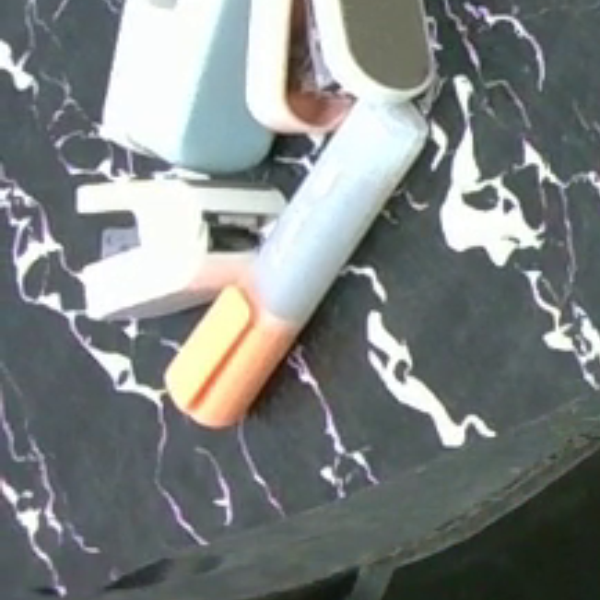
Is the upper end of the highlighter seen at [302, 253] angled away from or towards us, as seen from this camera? towards
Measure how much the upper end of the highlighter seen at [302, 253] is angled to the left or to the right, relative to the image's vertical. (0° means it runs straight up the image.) 34 degrees right
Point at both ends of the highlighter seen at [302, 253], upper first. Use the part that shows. [405, 102] and [190, 419]
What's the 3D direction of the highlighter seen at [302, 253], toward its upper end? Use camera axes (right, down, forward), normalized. (0.41, -0.74, -0.53)
